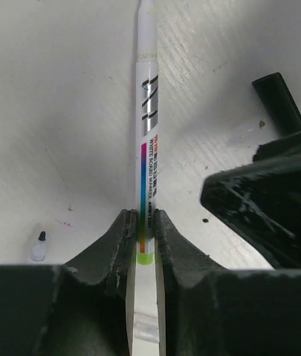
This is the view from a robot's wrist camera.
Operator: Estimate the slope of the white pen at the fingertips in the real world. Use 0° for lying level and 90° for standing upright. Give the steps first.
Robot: Ends: upper (148, 0); lower (145, 264)
Axis, lower to upper (right, down, forward): (0.01, -0.96, -0.28)
Up: (0.07, 0.36, -0.93)
Result: 5 degrees
